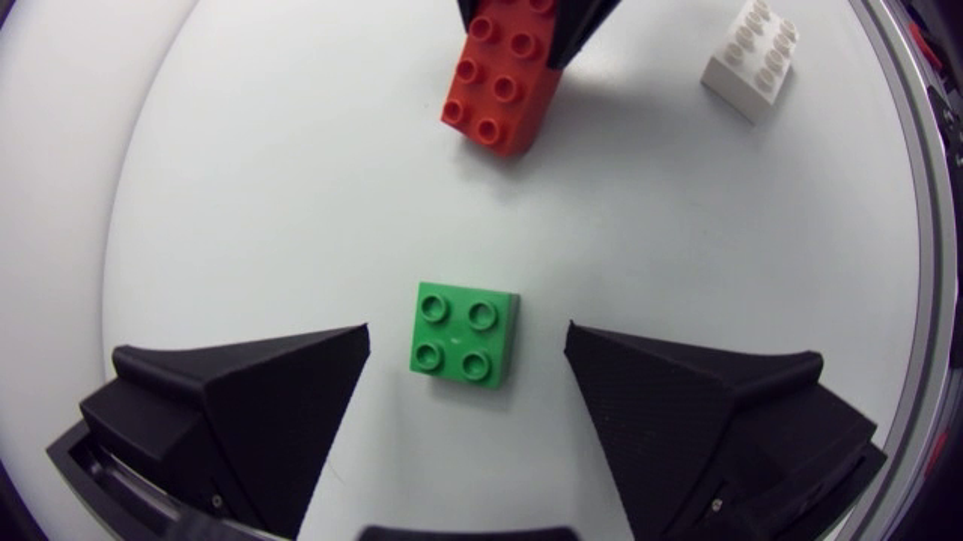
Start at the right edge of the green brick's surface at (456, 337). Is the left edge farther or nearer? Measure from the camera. farther
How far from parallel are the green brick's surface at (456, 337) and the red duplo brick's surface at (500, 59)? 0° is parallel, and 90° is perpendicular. 37°
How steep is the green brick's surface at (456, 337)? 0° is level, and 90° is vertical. 3°
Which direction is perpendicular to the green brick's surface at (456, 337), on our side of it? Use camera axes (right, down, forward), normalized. [-0.22, -0.04, -0.98]
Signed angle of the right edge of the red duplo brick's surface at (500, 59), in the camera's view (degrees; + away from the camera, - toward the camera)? -29
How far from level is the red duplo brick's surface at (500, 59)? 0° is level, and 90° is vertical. 37°
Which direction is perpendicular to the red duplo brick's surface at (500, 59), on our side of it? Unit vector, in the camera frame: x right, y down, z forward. [-0.53, 0.46, -0.72]
